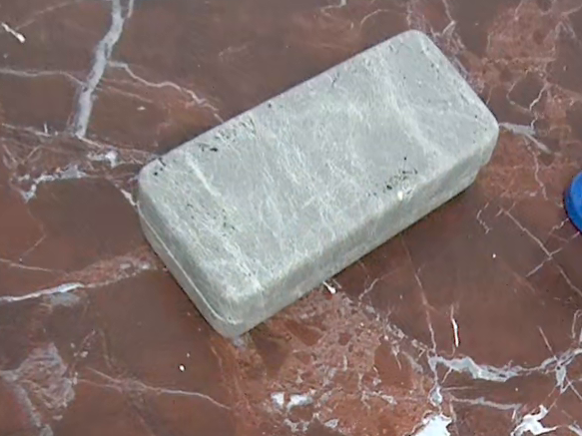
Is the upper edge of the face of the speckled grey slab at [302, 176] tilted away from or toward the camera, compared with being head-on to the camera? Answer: away
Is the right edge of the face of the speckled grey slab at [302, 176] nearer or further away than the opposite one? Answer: further away
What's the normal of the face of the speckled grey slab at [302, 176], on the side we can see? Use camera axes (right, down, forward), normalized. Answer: (0.13, -0.60, -0.79)
